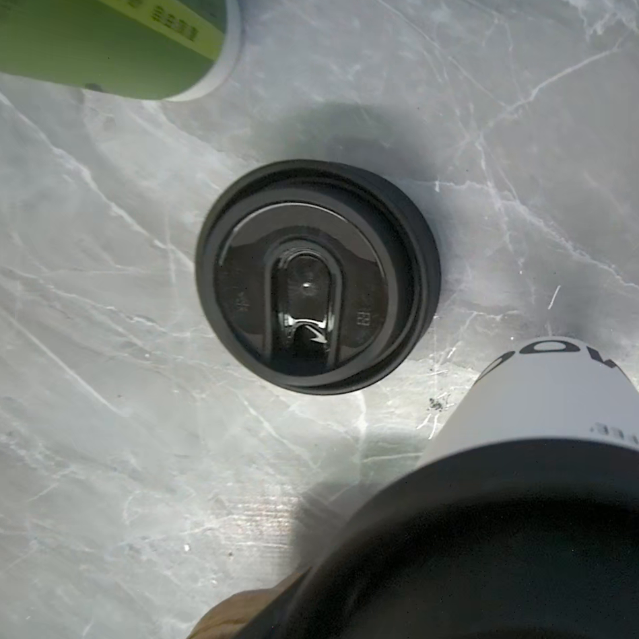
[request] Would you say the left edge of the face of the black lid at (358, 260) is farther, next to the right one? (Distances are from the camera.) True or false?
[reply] true
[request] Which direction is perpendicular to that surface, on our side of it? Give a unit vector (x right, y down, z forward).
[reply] (-0.37, 0.23, -0.90)
